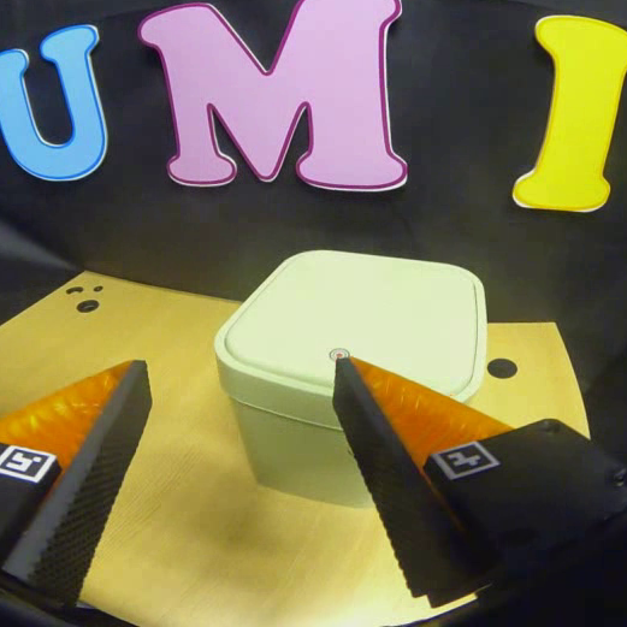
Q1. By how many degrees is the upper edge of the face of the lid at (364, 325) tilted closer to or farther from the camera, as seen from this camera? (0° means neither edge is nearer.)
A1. 49° farther

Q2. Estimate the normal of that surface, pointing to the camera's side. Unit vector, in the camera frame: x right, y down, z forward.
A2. (-0.02, -0.78, -0.63)

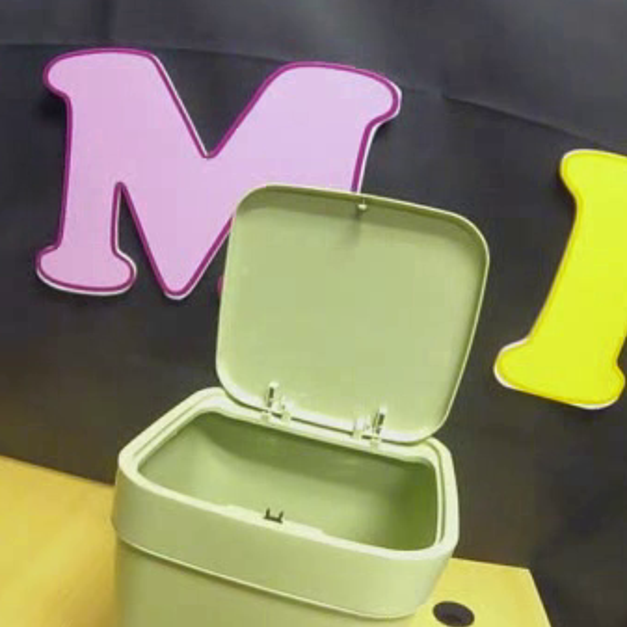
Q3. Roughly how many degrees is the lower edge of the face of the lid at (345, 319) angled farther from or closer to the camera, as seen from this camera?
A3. 11° farther

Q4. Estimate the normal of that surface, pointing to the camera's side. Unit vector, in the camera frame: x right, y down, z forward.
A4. (-0.16, 0.18, -0.97)

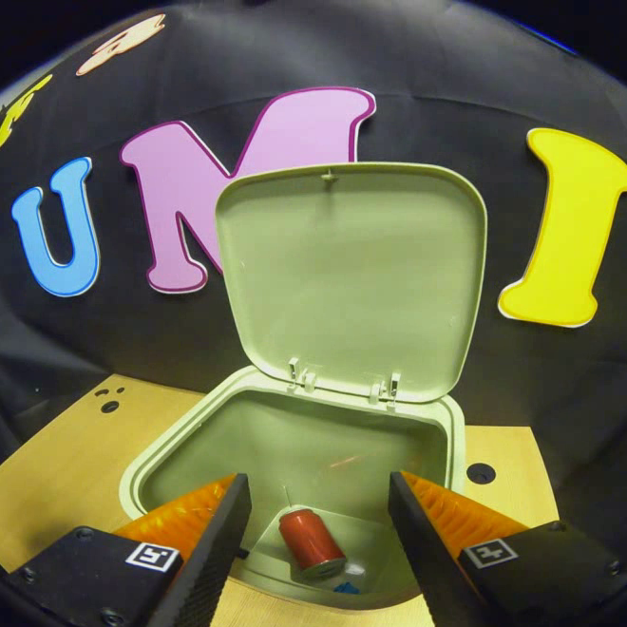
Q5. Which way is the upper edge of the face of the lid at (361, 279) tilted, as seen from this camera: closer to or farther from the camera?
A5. Closer

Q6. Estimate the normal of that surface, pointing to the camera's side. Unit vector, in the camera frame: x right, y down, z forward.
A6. (-0.36, 0.40, -0.84)

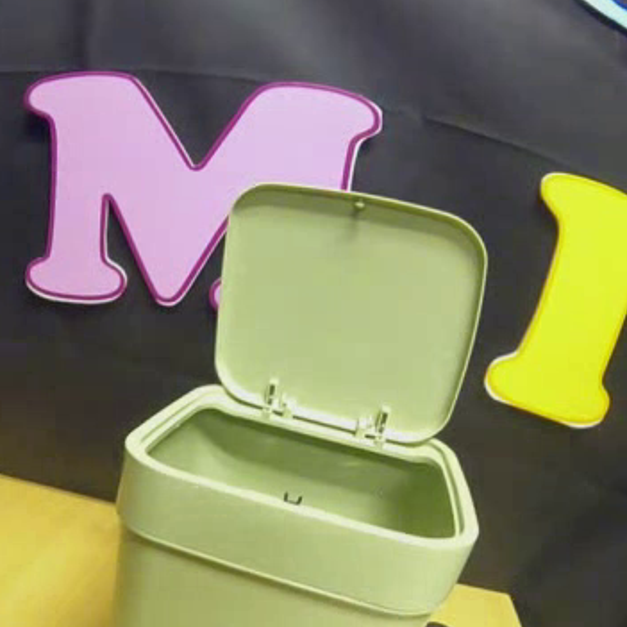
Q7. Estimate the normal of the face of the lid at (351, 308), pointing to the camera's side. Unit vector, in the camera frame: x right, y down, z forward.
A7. (-0.12, 0.10, -0.99)

